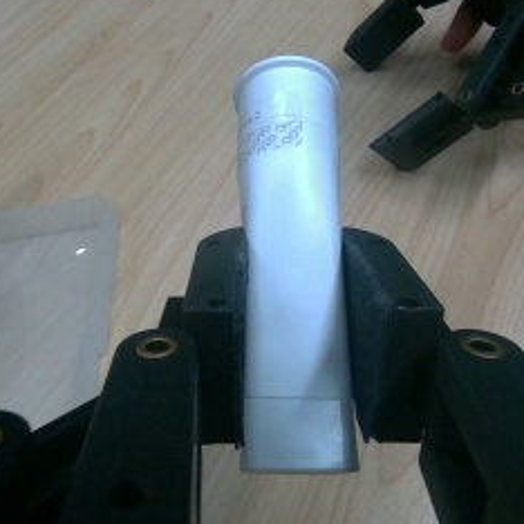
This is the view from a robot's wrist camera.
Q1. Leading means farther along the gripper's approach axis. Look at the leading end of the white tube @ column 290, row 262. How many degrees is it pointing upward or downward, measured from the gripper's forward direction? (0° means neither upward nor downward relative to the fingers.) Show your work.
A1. Ends: upper column 276, row 57; lower column 303, row 471
Axis, lower to upper (right, down, forward): (-0.04, -0.94, 0.34)
Fingers: (-0.03, -0.31, 0.95)
Result: upward by 52 degrees

